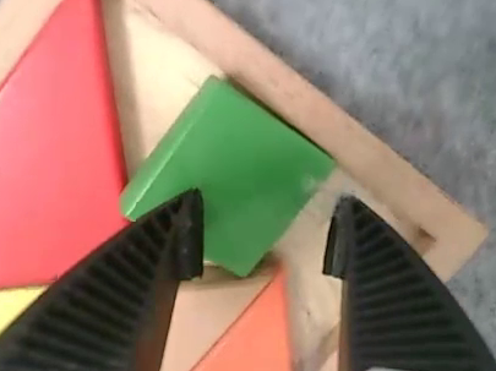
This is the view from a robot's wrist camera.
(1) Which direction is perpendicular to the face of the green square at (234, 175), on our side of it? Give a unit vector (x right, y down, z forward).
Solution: x=0.08, y=0.33, z=-0.94
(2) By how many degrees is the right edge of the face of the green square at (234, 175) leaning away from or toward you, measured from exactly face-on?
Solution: 3° away from me
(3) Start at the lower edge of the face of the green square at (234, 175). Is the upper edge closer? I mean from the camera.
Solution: Yes
